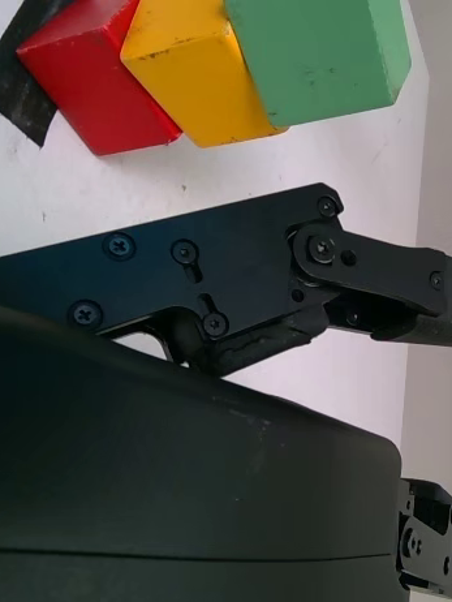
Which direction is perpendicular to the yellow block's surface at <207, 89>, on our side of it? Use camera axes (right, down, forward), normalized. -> (-0.31, 0.87, -0.39)
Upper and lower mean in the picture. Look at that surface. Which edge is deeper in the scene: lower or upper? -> The lower edge
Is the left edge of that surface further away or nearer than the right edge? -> Further away
